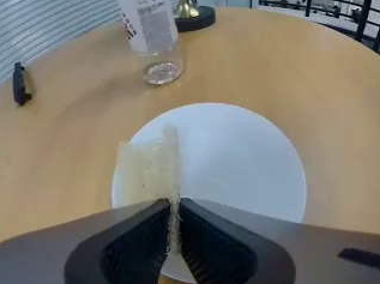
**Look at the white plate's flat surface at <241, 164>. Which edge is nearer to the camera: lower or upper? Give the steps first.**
Normal (right, down, forward): (-0.12, -0.53, -0.84)
Result: The lower edge

